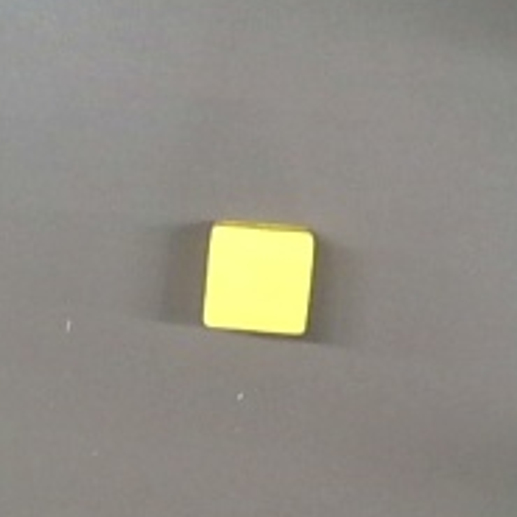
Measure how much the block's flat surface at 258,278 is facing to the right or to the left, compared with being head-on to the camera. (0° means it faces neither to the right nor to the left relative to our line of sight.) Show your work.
Normal (right, down, forward): x=0.01, y=0.10, z=-0.99
Result: Right by 1°

